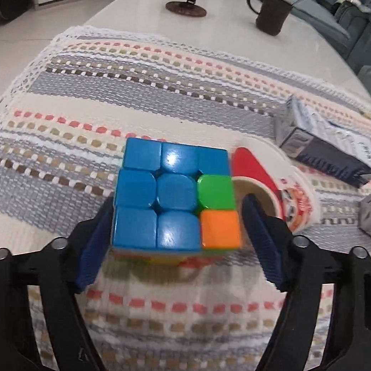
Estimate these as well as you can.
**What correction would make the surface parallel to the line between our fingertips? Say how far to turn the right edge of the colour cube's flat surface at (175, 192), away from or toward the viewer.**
Turn it toward the viewer by 9°

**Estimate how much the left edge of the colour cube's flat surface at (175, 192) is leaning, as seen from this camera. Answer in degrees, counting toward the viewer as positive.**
9

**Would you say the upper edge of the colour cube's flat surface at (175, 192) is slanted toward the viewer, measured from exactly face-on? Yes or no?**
No

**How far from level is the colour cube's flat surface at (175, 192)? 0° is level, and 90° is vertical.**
2°

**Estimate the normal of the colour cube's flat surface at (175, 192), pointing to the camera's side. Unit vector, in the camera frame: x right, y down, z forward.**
(0.18, -0.44, -0.88)

